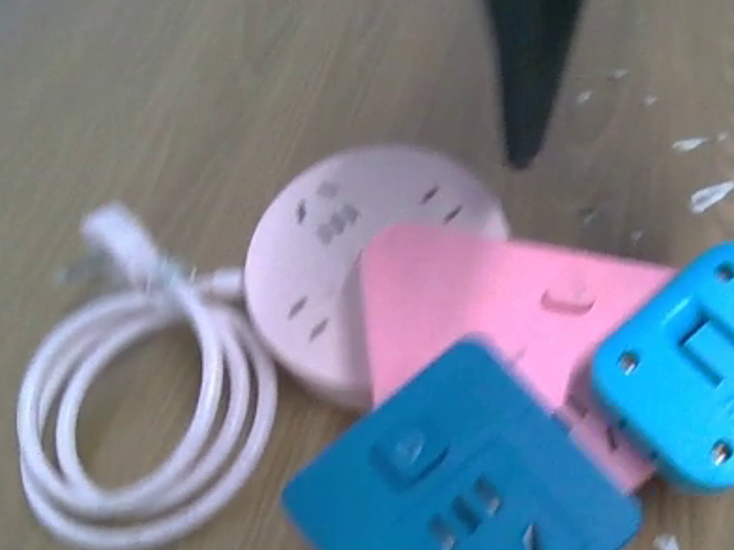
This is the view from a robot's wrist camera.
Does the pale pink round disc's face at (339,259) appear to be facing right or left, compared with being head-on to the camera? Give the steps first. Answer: Normal (right, down, forward): (-0.26, -0.51, -0.82)
Result: Left.
